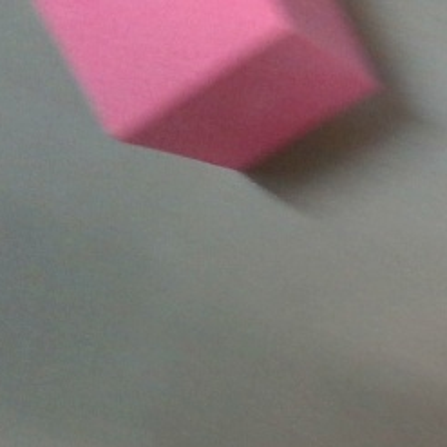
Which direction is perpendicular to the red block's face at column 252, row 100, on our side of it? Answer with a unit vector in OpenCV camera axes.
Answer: (0.40, 0.86, -0.31)
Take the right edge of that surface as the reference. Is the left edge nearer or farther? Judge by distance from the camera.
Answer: nearer
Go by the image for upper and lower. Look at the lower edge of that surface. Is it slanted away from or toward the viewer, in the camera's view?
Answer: away from the viewer
